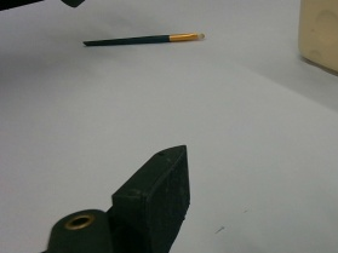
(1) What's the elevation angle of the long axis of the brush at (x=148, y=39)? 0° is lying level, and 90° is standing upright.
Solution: 2°
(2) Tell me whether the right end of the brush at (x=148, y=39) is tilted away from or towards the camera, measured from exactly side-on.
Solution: towards
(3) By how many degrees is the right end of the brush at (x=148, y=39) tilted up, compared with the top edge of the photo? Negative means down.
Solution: 4
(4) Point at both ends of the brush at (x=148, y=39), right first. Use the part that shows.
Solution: (x=204, y=36) and (x=84, y=44)
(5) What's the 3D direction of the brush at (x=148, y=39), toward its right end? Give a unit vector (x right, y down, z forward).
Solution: x=0.93, y=-0.06, z=-0.36
